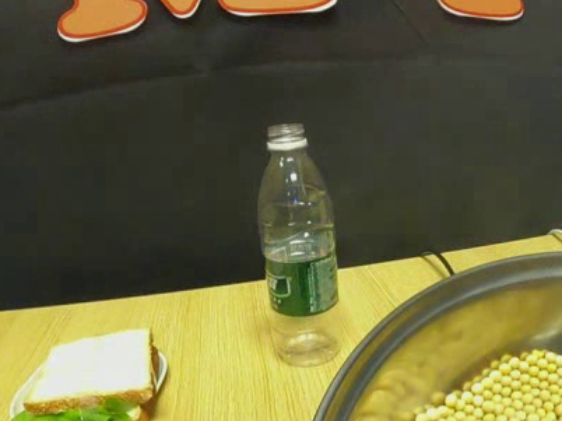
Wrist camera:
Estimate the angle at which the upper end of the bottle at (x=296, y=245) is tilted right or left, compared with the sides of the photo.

3° left

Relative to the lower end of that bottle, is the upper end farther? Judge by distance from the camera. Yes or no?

no

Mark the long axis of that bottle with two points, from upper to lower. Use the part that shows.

(x=288, y=124) and (x=301, y=366)

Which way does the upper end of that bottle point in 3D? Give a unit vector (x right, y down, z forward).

[-0.06, -0.99, -0.12]

